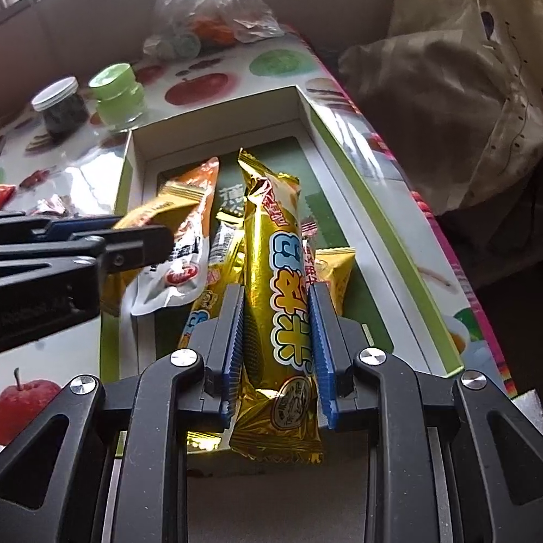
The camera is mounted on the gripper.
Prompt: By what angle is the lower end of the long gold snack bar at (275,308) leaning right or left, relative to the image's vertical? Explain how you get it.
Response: Ends: lower (281,464); upper (269,149)
Result: right by 2°

